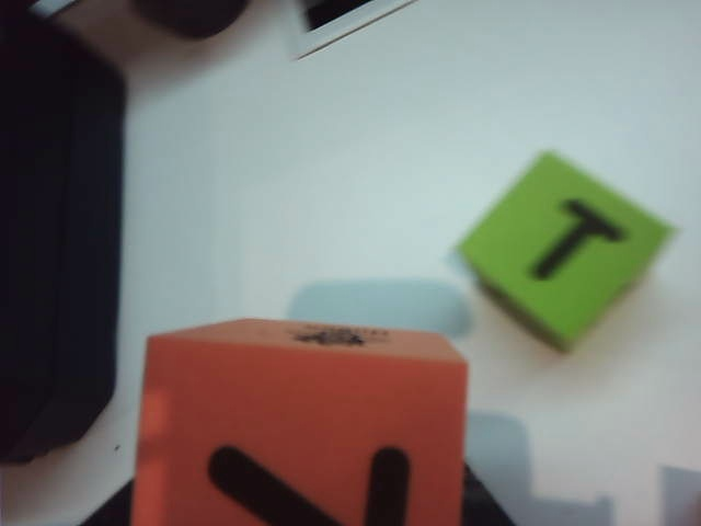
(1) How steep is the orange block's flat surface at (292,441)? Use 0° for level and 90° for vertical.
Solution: 24°
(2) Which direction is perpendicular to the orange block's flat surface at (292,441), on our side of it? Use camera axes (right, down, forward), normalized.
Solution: [-0.03, -0.07, -1.00]
